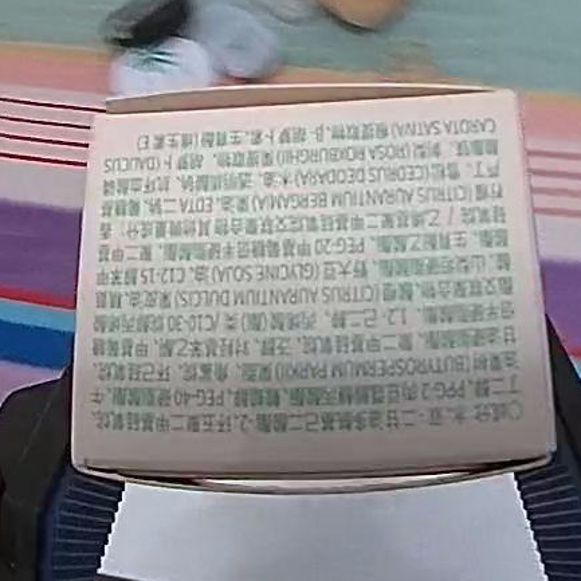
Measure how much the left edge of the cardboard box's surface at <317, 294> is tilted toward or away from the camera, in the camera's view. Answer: 4° away from the camera
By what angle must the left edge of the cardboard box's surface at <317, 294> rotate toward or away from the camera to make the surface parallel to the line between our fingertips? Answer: turn it 5° toward the camera
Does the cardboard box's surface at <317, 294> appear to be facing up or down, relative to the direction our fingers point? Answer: up
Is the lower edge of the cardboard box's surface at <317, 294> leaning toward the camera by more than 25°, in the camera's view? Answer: no
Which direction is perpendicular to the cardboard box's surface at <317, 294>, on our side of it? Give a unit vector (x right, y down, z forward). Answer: (-0.11, -0.23, -0.97)
